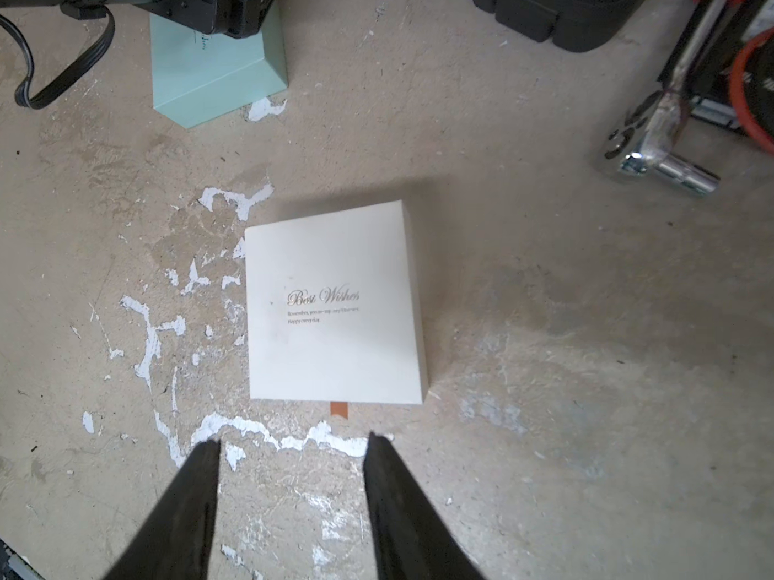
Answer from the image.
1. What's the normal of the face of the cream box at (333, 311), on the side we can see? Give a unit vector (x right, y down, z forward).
x=-0.17, y=-0.03, z=-0.98
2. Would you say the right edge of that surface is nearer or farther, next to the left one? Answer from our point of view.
Nearer
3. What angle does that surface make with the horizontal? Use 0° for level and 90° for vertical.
0°
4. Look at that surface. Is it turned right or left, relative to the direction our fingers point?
Left
